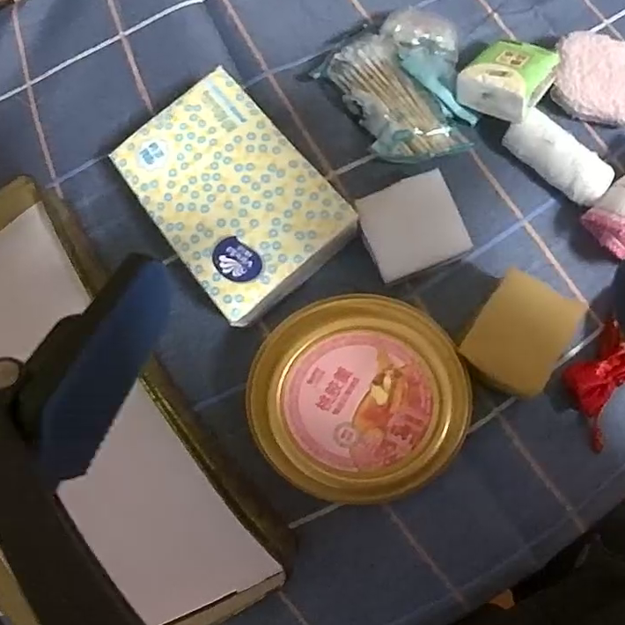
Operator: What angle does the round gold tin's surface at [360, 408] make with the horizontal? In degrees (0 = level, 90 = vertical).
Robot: 1°
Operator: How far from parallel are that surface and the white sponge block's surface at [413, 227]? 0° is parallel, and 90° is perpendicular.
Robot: 3°
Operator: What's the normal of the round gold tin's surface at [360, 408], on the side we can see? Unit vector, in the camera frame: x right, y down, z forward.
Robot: [-0.07, -0.12, -0.99]
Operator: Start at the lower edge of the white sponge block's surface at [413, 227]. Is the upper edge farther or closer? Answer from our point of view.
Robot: farther
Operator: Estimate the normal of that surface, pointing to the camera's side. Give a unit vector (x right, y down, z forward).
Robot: [-0.04, -0.08, -1.00]
